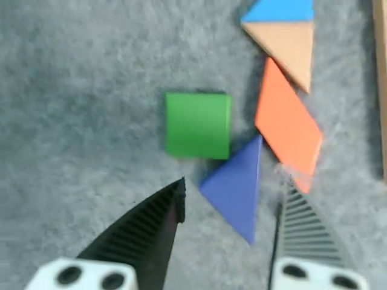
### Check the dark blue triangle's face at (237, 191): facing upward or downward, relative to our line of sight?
downward

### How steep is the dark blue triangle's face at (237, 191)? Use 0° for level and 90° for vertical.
1°

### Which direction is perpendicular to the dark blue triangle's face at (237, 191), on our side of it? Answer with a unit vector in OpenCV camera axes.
[-0.17, 0.21, -0.96]

